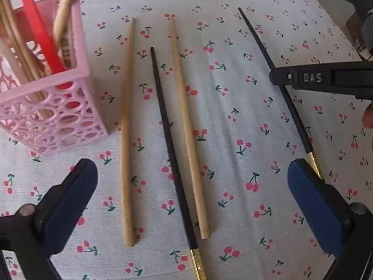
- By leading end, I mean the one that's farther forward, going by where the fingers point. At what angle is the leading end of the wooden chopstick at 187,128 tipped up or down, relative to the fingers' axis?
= up by 47 degrees
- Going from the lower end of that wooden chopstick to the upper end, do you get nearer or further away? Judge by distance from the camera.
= further away
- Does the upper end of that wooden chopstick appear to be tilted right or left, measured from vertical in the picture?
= left
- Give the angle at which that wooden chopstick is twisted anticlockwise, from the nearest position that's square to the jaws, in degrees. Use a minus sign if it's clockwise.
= 12
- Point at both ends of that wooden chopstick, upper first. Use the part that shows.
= 170,17 and 206,238
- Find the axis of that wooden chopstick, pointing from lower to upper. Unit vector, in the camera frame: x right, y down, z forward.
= (-0.15, -0.94, 0.29)
